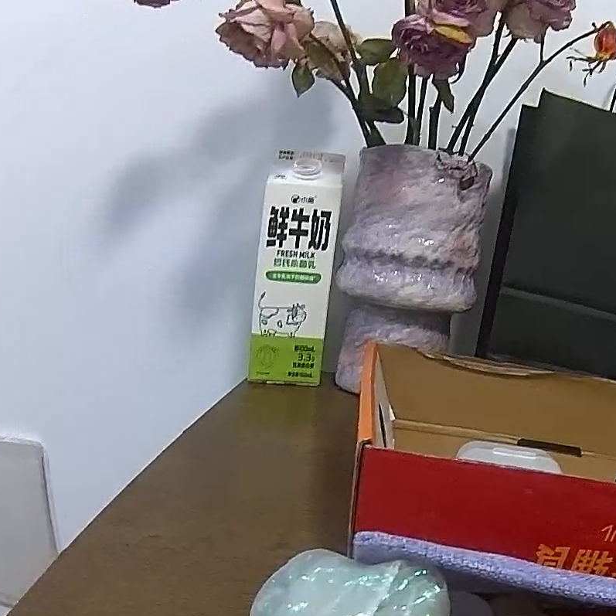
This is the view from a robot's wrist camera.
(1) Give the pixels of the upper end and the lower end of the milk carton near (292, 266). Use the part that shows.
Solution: (304, 151) and (285, 383)
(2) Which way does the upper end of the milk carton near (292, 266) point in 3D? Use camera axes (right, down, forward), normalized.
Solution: (0.06, -0.99, -0.13)
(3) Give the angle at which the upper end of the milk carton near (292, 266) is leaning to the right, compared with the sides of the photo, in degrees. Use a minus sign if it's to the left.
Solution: 5
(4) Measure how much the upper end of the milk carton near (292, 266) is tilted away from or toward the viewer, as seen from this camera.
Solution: 4 degrees toward.
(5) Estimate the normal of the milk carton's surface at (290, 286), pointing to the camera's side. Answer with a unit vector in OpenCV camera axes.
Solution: (-0.02, 0.14, -0.99)
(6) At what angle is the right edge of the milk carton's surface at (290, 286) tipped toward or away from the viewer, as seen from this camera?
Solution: 3 degrees toward.
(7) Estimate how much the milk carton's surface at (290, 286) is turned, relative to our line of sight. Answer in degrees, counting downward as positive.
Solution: 6
